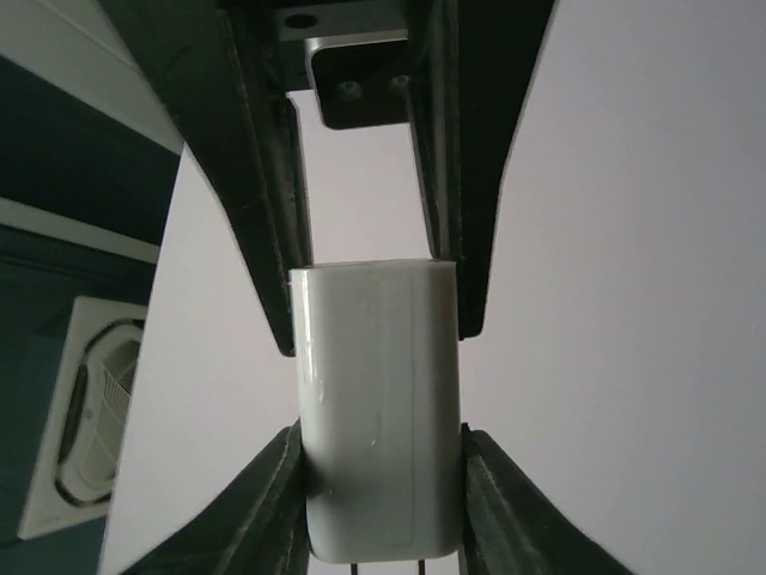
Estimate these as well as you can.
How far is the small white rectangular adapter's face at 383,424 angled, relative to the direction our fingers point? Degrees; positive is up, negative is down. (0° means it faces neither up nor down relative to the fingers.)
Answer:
22
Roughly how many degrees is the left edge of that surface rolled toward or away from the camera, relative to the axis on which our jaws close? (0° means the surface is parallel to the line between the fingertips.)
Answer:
away by 1 degree
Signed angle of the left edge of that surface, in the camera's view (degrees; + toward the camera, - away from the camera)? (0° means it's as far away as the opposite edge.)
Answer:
-2
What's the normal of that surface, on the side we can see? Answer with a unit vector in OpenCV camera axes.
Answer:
x=-0.03, y=0.05, z=-1.00
